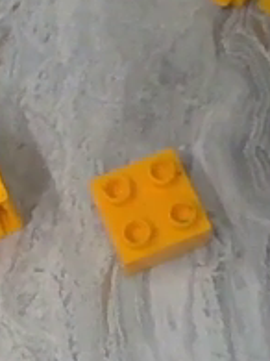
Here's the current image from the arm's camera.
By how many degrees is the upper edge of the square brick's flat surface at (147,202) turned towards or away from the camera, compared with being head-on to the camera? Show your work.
Normal (right, down, forward): x=-0.04, y=-0.36, z=-0.93
Result: Away by 20 deg.

